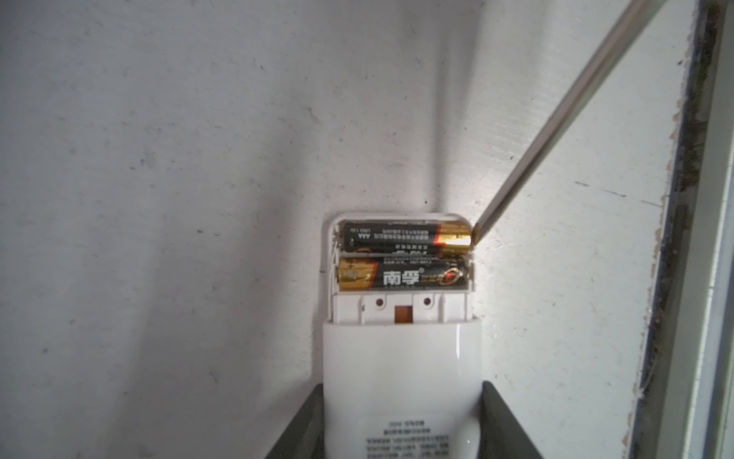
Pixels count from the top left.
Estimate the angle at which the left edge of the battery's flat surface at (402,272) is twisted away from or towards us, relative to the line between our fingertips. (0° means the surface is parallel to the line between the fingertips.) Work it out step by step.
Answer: Normal (right, down, forward): (-0.03, -0.17, -0.98)
Line between the fingertips: (1.00, -0.01, -0.10)
Result: towards us by 4 degrees
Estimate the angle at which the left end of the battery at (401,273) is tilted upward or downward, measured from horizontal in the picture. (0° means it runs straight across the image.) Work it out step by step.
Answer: Ends: left (338,275); right (467,271)
Result: downward by 2 degrees
